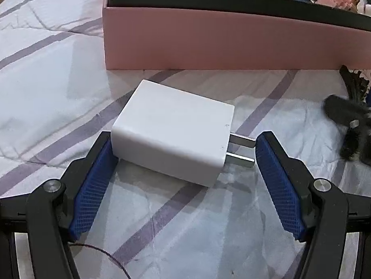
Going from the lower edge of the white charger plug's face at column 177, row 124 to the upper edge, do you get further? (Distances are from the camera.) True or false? true
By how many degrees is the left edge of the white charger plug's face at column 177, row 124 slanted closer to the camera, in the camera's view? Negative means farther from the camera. 11
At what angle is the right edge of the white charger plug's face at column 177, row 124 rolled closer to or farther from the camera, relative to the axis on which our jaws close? farther by 9 deg
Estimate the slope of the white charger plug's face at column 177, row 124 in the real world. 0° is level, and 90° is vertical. 7 deg
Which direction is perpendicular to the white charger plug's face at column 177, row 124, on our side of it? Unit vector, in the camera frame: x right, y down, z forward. x=0.17, y=-0.55, z=-0.81
